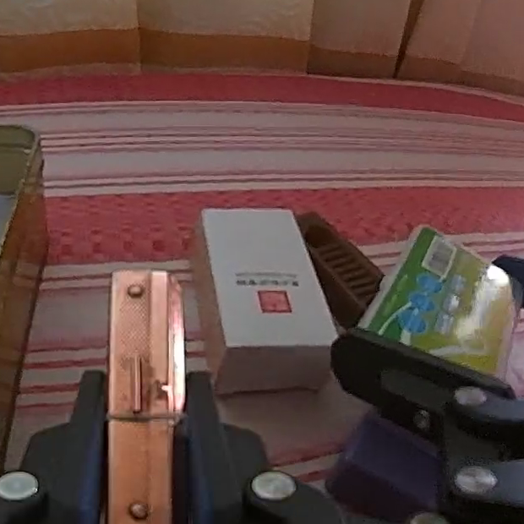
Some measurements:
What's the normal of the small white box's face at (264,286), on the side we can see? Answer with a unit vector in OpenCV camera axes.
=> x=0.18, y=-0.75, z=-0.63
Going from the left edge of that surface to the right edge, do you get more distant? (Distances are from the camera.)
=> yes
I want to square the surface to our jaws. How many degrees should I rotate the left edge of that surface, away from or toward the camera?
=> turn it away from the camera by 1 degree
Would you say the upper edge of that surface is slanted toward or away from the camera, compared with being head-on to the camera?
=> away from the camera
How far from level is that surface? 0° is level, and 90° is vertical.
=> 1 degree
